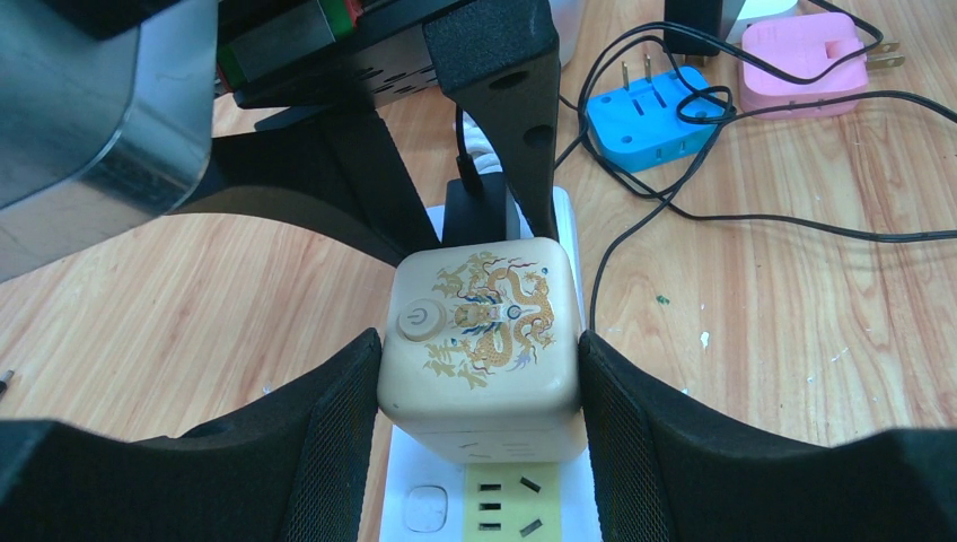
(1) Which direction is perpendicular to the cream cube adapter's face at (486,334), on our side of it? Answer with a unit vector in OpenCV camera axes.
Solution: x=-0.24, y=-0.56, z=-0.80
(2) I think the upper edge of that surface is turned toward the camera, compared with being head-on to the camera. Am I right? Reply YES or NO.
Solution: NO
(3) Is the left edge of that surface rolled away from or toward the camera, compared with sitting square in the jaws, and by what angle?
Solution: 13° away
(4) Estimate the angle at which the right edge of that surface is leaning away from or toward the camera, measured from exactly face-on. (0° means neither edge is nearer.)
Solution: 15° toward
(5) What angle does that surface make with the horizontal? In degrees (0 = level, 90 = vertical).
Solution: 3°
